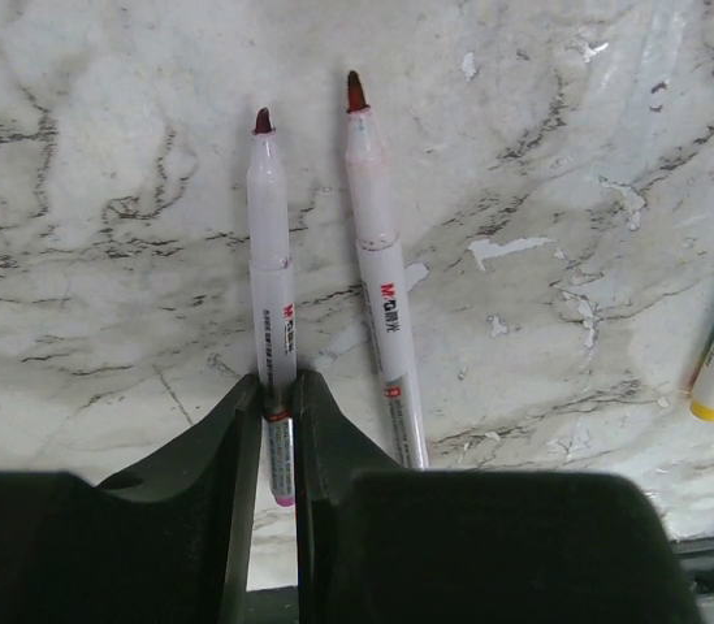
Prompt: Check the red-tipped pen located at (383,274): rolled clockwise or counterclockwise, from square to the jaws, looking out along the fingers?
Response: counterclockwise

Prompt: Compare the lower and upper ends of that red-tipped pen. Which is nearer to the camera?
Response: the upper end

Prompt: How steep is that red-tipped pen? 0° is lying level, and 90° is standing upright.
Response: 2°

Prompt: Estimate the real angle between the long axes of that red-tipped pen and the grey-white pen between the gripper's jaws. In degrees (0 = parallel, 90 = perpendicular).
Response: 13°

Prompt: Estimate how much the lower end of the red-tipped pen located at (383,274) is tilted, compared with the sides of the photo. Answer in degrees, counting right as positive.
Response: 9

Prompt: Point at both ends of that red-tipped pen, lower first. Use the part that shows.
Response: (414,469) and (349,71)

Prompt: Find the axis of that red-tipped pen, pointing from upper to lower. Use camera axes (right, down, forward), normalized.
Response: (0.16, 0.77, 0.62)

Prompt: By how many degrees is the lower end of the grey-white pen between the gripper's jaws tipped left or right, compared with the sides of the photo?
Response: right by 3°

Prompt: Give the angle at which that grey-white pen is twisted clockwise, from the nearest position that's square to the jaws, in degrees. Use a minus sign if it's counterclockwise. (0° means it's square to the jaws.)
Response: -1

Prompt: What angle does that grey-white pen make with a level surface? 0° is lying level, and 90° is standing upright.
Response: 3°

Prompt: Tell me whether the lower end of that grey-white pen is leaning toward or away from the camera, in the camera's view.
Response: away from the camera

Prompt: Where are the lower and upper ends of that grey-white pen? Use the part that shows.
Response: (284,506) and (262,108)

